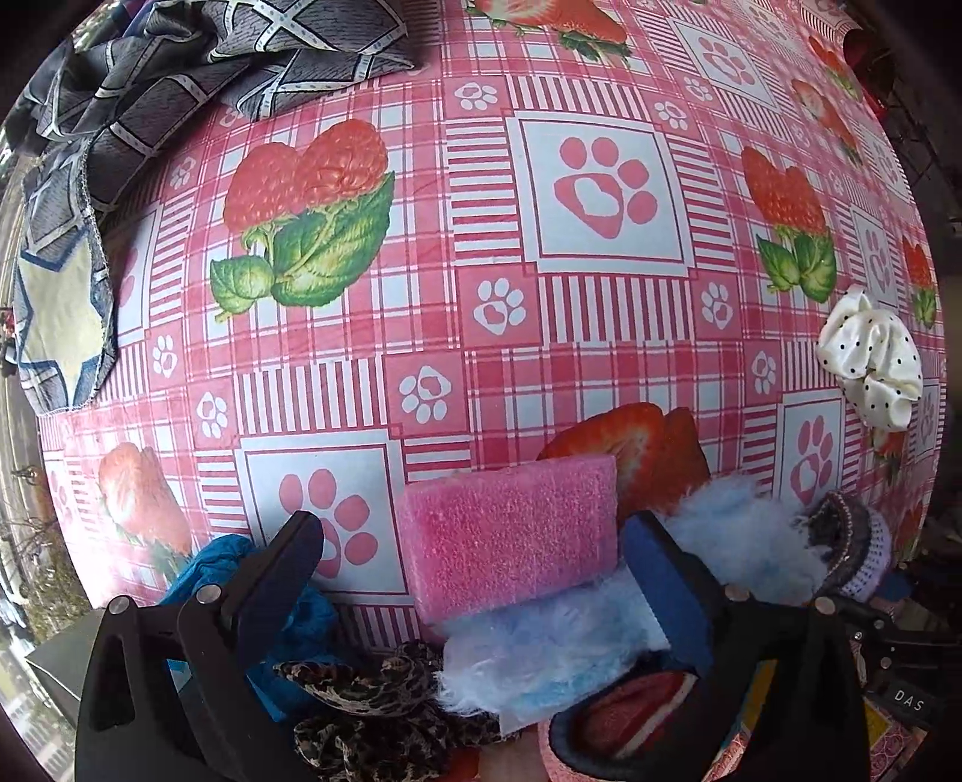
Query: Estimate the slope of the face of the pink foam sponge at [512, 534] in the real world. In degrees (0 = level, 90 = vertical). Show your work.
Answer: Normal (right, down, forward): [0.05, -0.06, -1.00]
Up: [0.04, 0.06, -1.00]
Result: 7°
